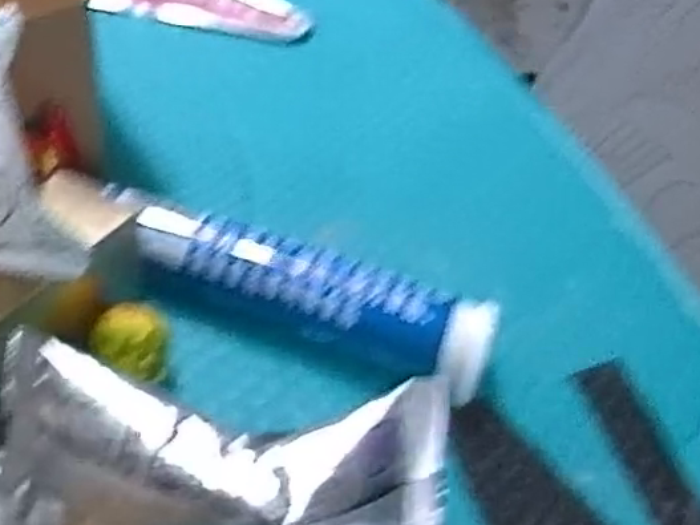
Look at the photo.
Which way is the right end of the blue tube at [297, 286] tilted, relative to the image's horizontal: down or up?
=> Down.
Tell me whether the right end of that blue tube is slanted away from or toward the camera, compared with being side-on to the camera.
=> Toward.
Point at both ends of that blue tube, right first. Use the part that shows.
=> [485, 366] and [103, 214]
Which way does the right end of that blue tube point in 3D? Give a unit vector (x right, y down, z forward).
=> [0.94, 0.34, -0.10]
